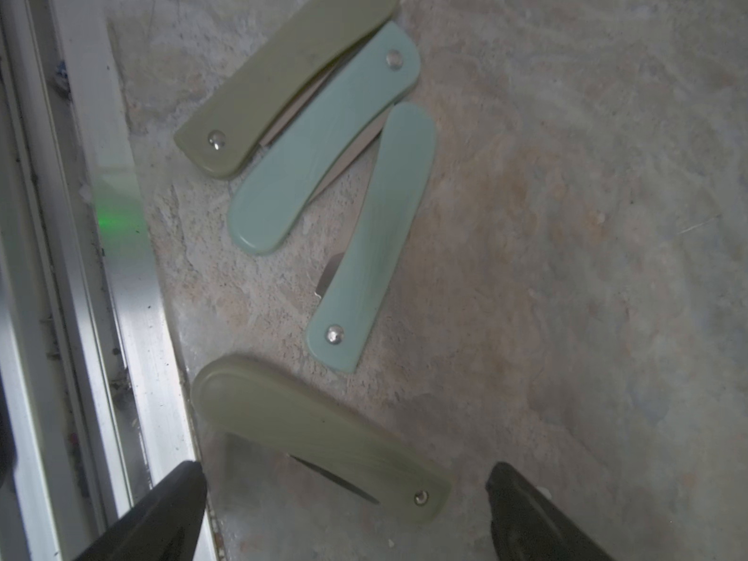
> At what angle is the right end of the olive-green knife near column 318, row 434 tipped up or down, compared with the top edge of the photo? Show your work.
Ends: right column 446, row 505; left column 200, row 369
Result: down by 29°
